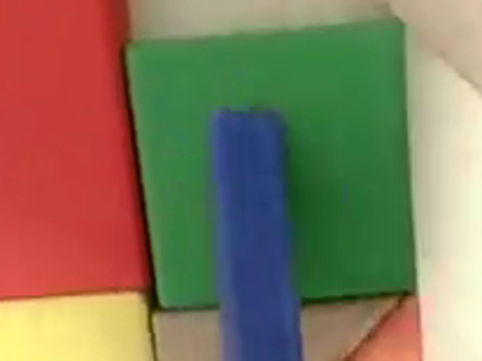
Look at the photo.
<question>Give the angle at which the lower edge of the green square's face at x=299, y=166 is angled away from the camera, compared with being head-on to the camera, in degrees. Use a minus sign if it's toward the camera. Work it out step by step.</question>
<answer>Normal (right, down, forward): x=-0.11, y=0.19, z=-0.98
Result: 10</answer>
